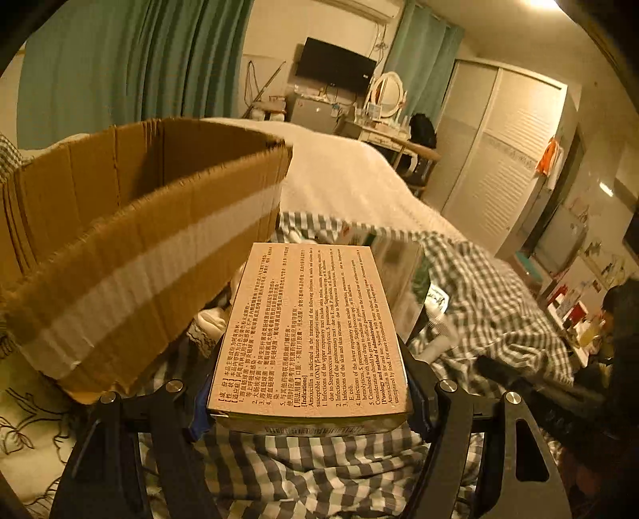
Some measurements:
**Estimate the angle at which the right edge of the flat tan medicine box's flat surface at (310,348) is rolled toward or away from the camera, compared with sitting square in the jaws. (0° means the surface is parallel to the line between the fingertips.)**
Away by 2 degrees

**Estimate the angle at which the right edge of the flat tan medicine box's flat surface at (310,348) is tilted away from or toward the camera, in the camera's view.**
Away by 3 degrees

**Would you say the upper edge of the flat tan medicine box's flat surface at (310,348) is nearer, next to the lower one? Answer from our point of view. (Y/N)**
N

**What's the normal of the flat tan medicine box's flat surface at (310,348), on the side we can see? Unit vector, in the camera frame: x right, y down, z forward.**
x=0.07, y=-0.78, z=-0.62

